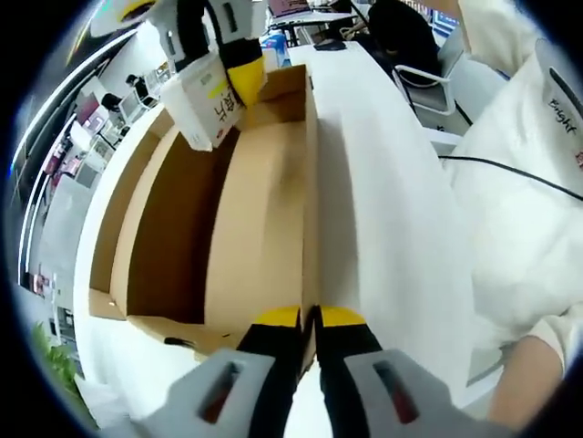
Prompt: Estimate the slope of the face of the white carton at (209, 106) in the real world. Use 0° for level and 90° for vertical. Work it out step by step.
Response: Normal (right, down, forward): x=0.92, y=0.17, z=-0.34
Up: x=-0.25, y=-0.41, z=-0.88
Result: 90°

